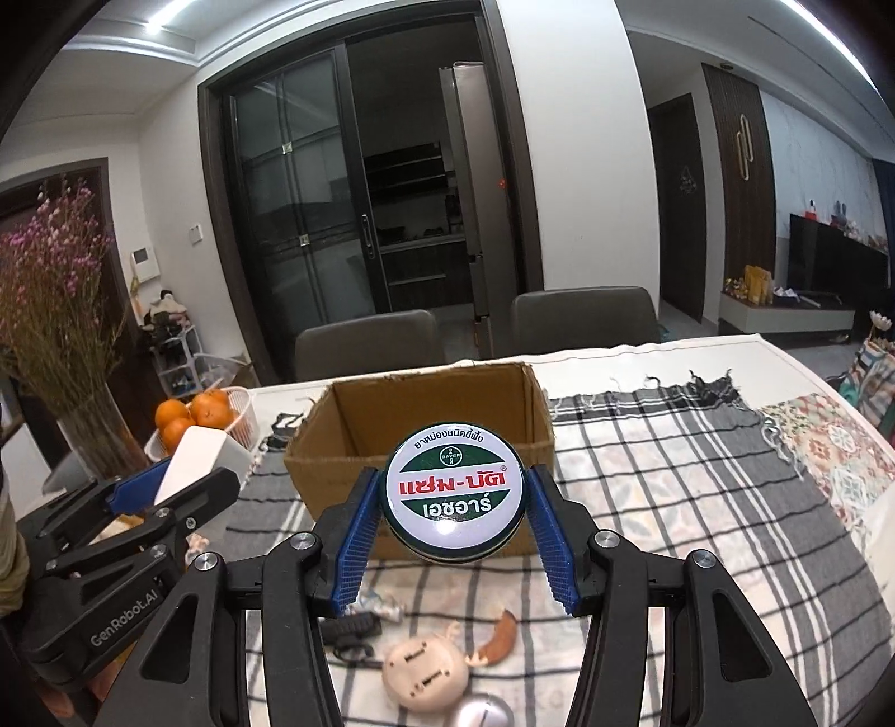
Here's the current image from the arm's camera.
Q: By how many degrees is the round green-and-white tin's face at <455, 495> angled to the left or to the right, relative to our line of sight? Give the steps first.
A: Normal (right, down, forward): [-0.02, -0.67, -0.74]
Result: 0 degrees
